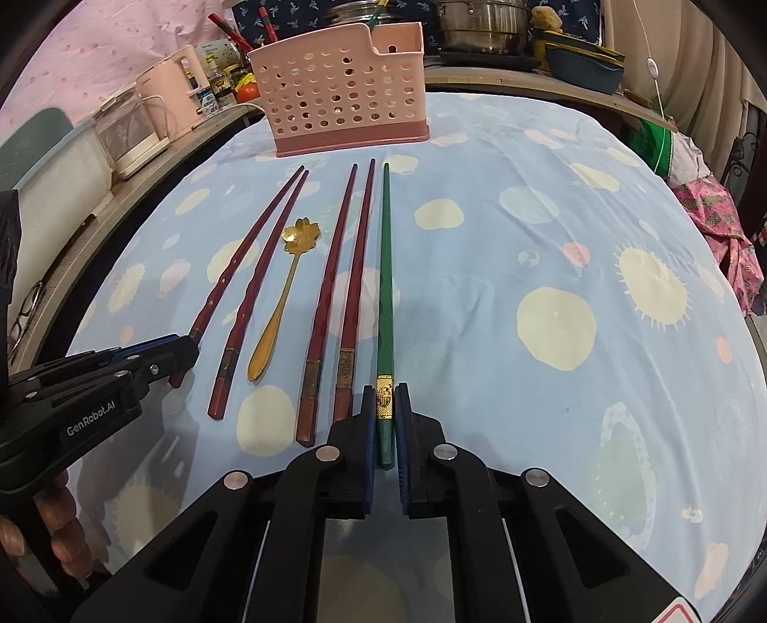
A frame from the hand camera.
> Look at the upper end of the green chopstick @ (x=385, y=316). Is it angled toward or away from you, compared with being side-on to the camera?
away
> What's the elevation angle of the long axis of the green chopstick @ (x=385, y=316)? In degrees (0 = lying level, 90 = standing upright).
2°
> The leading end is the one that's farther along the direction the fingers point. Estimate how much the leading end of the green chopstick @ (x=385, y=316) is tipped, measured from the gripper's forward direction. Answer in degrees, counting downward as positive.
-40
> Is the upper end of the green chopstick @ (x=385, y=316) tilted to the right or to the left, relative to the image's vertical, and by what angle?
0°
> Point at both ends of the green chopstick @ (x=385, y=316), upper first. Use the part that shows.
(x=386, y=163) and (x=384, y=469)
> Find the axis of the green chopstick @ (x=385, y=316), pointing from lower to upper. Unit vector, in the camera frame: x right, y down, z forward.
(0.01, -0.79, 0.61)
